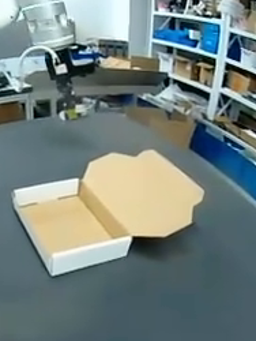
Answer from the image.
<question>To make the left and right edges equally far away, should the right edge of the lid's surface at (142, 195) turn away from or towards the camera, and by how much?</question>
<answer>Turn it 3° away from the camera</answer>
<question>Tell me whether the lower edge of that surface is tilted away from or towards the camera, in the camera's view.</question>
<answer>Towards the camera</answer>
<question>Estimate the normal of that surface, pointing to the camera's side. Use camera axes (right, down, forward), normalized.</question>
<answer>(-0.09, -0.80, -0.59)</answer>
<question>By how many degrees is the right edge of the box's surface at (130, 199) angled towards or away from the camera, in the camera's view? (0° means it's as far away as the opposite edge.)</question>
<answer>7° towards the camera</answer>
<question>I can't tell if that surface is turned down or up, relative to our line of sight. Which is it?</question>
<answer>Up</answer>
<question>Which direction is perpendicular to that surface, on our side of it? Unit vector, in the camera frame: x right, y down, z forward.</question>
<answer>(-0.09, -0.79, -0.60)</answer>
